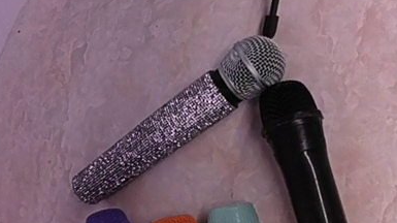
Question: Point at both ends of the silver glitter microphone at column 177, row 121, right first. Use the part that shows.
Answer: column 278, row 47 and column 77, row 196

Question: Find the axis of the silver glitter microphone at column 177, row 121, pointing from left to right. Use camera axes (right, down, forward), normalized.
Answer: (0.77, -0.57, -0.30)

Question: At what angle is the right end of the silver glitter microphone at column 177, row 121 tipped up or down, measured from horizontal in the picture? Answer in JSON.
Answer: {"direction": "up", "degrees": 37}

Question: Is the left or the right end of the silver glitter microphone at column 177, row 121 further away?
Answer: the left end

